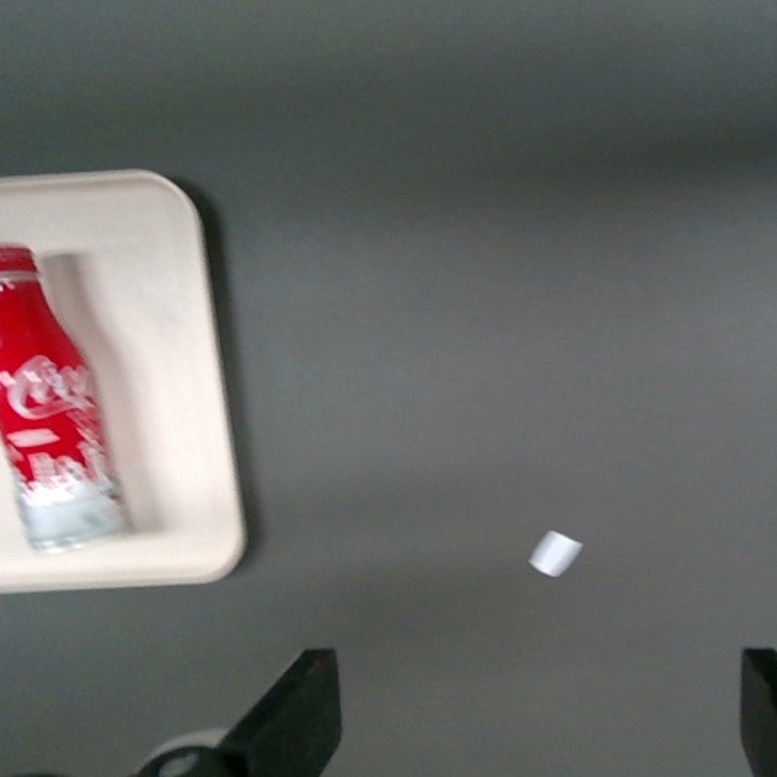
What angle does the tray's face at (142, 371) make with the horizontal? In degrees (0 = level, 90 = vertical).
1°
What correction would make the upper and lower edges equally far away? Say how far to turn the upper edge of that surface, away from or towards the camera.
turn it 4° away from the camera
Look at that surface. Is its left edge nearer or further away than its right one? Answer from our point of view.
further away
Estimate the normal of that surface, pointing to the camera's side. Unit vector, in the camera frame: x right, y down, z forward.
[-0.26, 0.07, -0.96]
